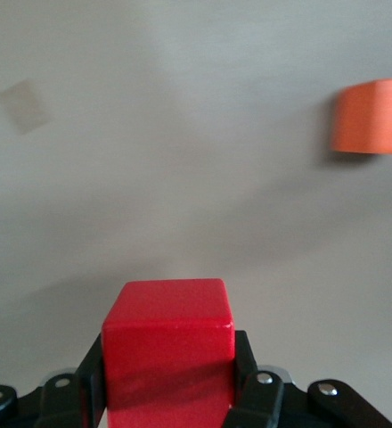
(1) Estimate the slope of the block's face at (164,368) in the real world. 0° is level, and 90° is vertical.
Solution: 12°
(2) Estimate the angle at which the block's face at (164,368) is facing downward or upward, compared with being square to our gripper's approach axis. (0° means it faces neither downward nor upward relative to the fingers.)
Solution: 4° down
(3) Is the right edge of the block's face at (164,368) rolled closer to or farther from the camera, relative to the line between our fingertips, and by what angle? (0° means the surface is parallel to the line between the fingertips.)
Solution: 0°
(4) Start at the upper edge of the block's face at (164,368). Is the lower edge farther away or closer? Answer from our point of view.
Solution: farther away
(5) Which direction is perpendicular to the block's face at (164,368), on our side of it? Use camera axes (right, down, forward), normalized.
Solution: (0.01, 0.14, -0.99)
